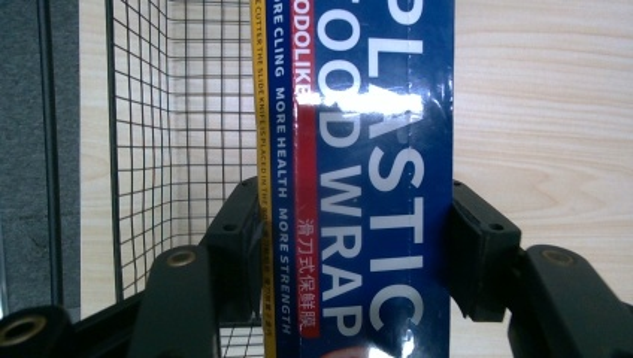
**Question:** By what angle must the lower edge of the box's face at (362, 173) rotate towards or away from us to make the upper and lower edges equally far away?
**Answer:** Turn it 2° towards us

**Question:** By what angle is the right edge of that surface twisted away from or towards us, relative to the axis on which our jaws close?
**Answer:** 8° away

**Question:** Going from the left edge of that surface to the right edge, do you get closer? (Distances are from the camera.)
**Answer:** No

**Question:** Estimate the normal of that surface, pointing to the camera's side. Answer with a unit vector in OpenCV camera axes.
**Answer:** (0.13, 0.05, -0.99)

